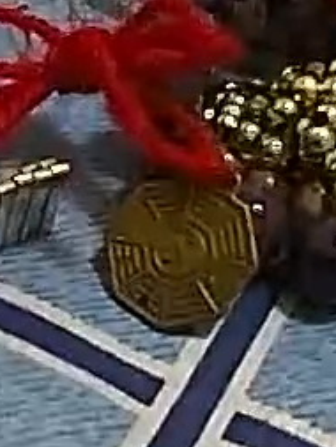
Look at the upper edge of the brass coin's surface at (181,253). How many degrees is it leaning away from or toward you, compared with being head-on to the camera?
14 degrees away from me

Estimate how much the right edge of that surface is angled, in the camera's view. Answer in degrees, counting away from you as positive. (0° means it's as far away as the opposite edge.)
-11

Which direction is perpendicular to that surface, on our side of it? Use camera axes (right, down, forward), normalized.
(-0.20, -0.26, -0.94)

